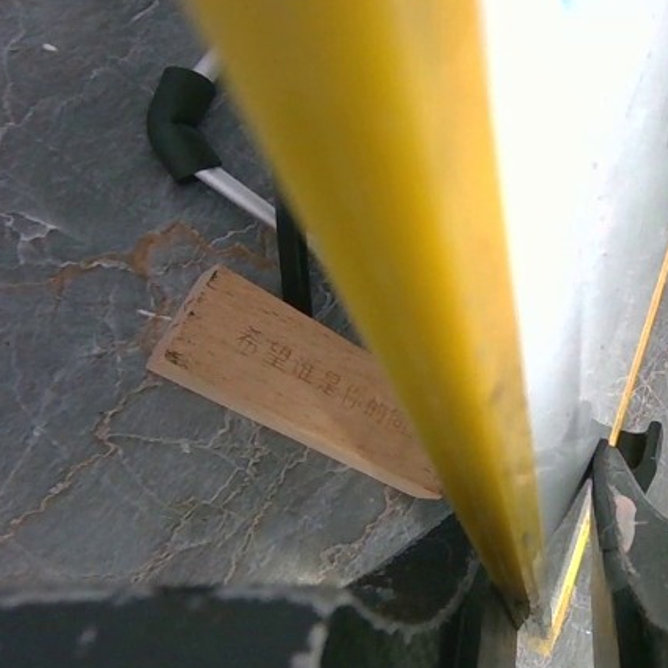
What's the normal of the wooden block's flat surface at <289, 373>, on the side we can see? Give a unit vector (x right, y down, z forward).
x=0.40, y=-0.09, z=-0.91
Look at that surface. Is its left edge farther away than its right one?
no
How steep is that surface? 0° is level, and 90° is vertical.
3°
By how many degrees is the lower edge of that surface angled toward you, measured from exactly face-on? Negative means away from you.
3
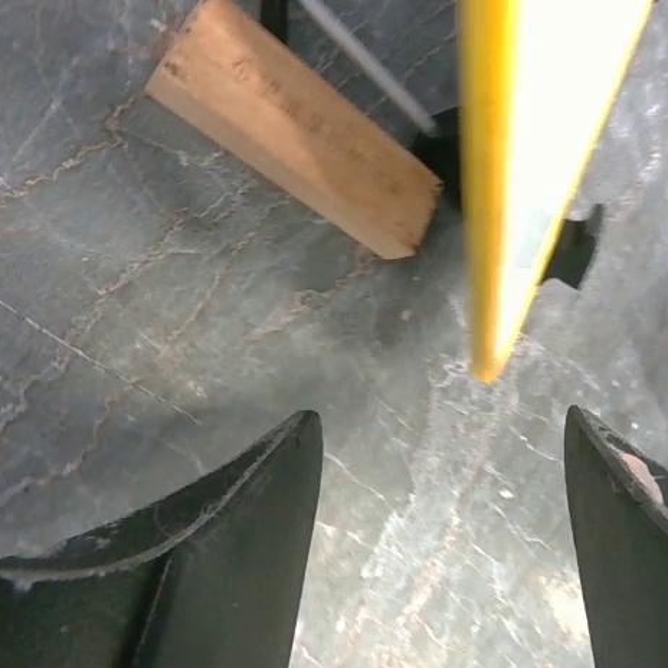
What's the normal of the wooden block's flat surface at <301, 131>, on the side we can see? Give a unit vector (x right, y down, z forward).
x=0.47, y=0.04, z=-0.88
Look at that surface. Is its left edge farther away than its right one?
no
